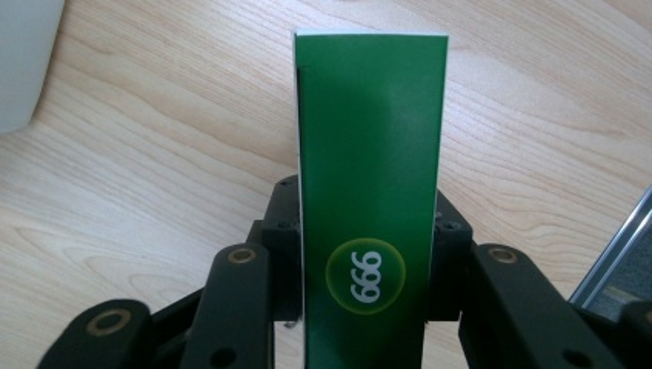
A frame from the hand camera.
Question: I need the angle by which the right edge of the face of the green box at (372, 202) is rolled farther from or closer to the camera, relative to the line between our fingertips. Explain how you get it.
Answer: Normal (right, down, forward): [0.00, 0.26, -0.96]
Line between the fingertips: [1.00, 0.01, 0.01]
Result: 0°

